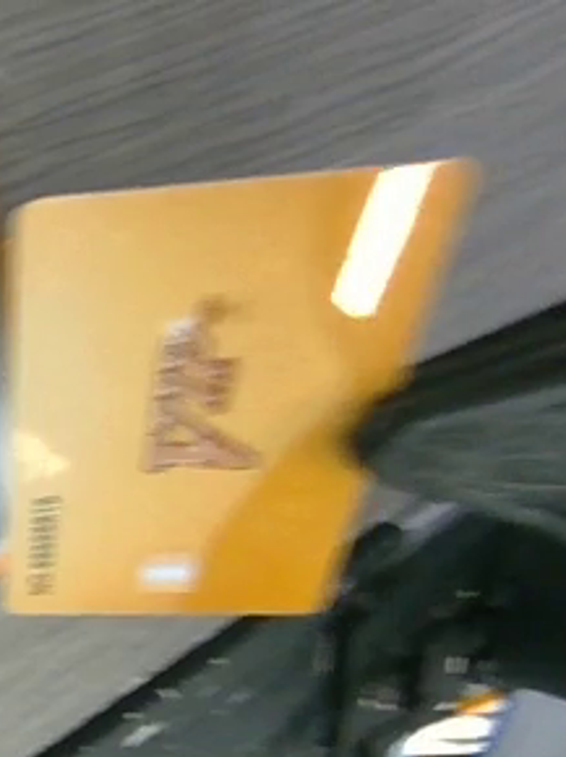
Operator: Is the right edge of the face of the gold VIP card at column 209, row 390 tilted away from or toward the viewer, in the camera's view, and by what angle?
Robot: Away by 19°.
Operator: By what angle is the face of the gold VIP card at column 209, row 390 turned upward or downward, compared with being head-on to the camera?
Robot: Down by 35°.
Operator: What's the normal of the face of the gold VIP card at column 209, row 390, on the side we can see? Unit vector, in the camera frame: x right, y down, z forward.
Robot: [0.31, 0.55, -0.77]
